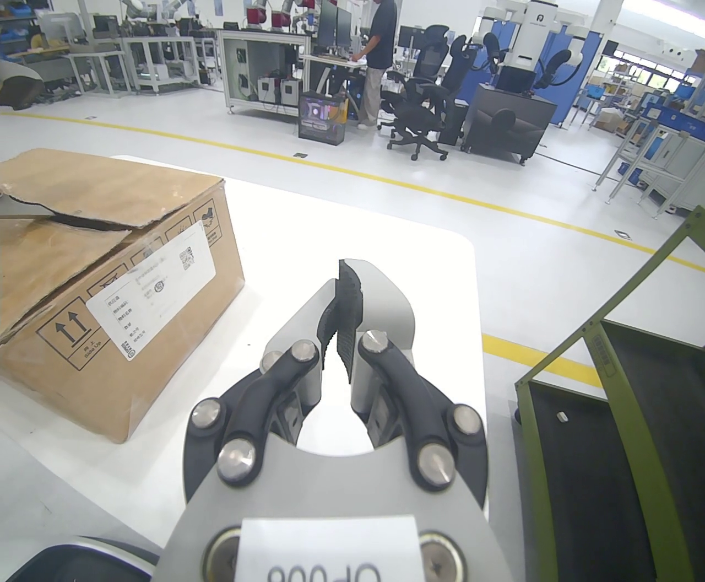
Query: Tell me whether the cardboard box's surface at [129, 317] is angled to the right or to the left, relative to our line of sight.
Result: To the right
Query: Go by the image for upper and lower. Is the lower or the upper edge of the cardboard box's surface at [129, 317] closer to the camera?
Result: The upper edge
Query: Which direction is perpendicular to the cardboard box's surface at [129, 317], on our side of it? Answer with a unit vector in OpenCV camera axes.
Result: x=0.96, y=0.25, z=-0.11
